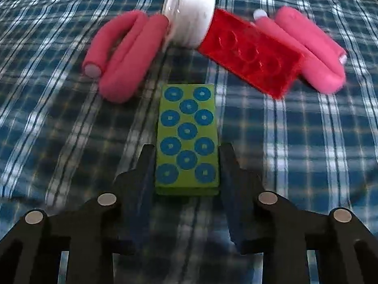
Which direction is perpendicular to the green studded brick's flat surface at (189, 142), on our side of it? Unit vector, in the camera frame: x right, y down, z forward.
(-0.02, -0.50, -0.87)
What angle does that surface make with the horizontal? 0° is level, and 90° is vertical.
4°
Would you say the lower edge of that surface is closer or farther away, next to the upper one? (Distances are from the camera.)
Closer
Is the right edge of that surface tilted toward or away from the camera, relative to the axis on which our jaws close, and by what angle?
Toward by 1°
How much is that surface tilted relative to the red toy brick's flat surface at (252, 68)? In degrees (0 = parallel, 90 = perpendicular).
60°
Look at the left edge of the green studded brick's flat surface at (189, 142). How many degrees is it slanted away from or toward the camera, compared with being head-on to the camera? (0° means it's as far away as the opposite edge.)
Away by 1°
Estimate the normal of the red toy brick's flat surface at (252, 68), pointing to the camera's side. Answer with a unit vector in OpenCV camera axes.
(-0.58, 0.32, -0.75)
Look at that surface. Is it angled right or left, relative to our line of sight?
Left
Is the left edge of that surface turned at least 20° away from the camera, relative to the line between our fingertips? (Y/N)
Y
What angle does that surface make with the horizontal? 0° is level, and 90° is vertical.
56°
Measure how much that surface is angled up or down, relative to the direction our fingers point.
Up by 4°
